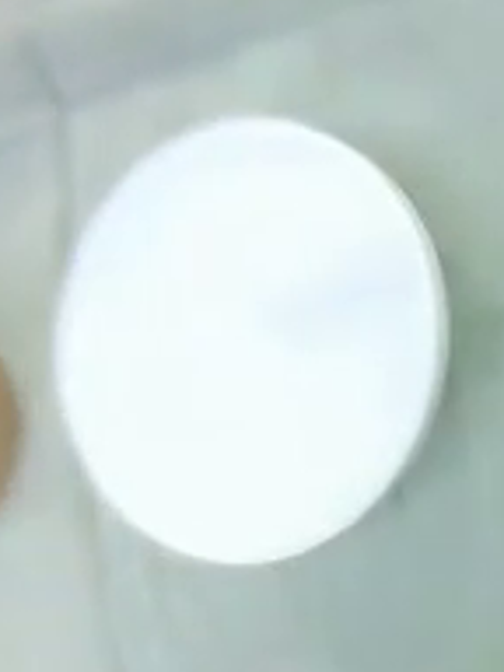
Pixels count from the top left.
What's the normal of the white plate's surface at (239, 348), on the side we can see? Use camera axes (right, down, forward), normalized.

x=-0.51, y=0.01, z=-0.86

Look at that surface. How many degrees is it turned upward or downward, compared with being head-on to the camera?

1 deg down

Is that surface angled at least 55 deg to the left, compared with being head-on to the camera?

No

